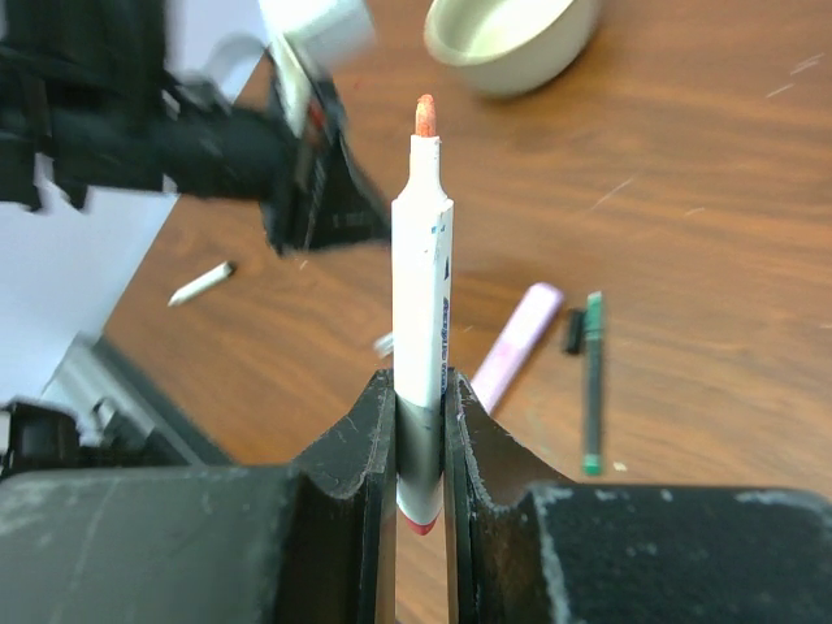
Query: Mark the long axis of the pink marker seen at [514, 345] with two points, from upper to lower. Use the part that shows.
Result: [552, 286] and [476, 404]
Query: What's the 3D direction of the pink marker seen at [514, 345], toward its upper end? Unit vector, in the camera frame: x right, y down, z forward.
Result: x=0.53, y=-0.84, z=-0.03
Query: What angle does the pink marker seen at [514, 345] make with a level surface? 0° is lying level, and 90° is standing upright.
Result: 2°.
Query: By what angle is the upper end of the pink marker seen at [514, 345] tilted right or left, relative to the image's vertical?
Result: 33° right.
